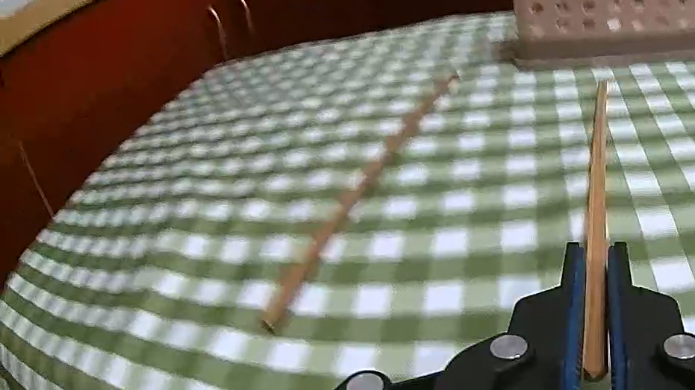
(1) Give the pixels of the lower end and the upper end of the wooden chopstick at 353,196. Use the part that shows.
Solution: 264,326 and 454,72
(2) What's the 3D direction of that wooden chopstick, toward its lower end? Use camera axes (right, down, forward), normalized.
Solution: [-0.49, 0.60, -0.63]
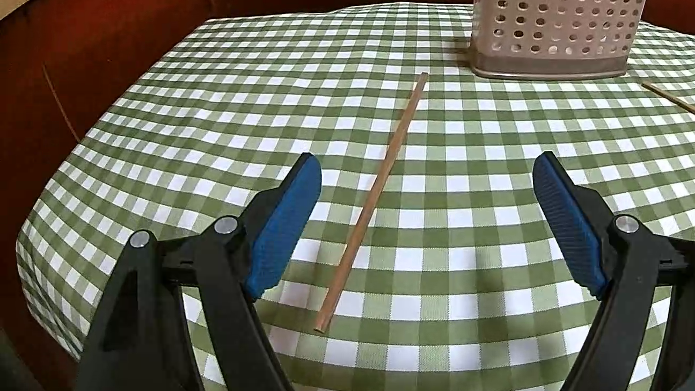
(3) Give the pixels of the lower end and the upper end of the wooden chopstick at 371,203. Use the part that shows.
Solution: 317,331 and 425,72
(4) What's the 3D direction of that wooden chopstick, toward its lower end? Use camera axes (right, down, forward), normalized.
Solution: [-0.37, 0.76, -0.53]
